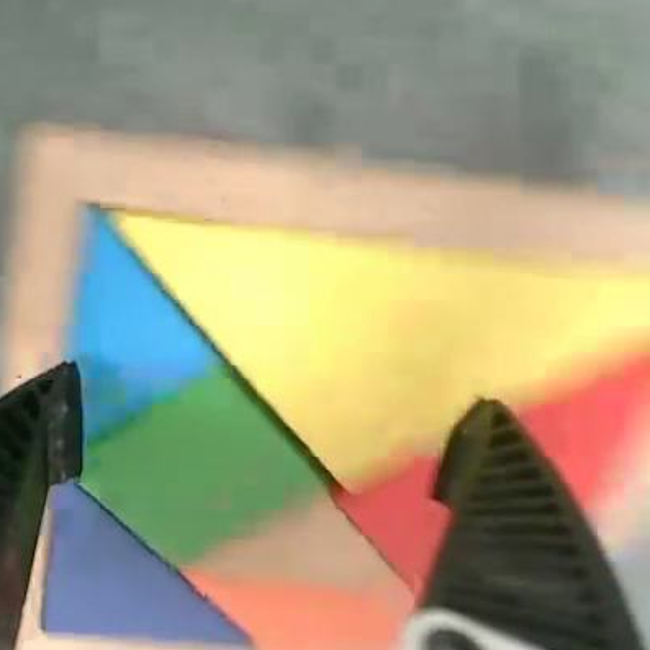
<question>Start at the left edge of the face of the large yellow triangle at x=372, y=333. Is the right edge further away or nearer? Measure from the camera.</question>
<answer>further away</answer>
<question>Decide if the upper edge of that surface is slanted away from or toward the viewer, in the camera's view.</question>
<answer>toward the viewer</answer>
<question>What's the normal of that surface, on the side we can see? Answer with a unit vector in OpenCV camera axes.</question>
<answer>(0.22, 0.49, -0.84)</answer>
